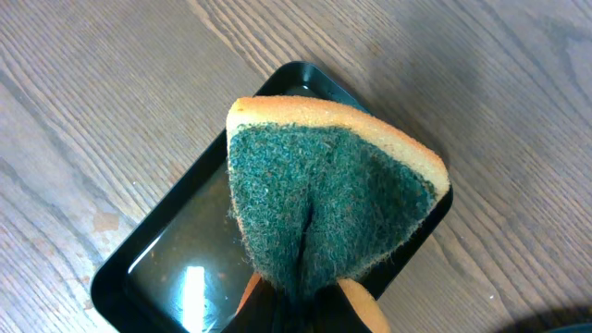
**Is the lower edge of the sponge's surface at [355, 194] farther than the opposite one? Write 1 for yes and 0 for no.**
1

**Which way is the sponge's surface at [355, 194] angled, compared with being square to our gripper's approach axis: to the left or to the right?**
Left

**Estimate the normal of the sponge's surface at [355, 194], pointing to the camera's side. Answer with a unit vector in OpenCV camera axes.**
x=-0.21, y=0.08, z=-0.97

